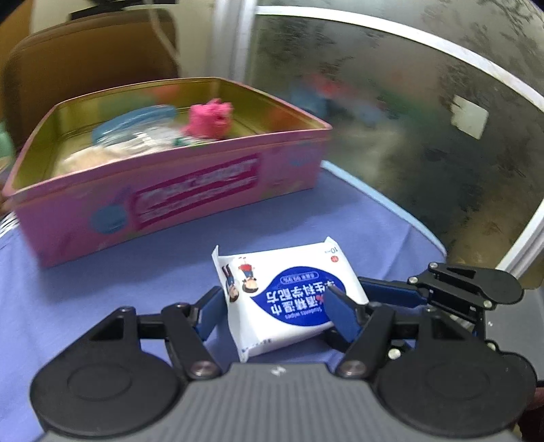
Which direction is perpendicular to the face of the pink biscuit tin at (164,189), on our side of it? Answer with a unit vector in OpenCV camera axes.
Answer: x=0.55, y=0.63, z=-0.54
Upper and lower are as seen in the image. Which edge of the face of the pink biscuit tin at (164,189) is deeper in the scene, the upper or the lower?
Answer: lower
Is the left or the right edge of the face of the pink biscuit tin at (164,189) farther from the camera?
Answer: right
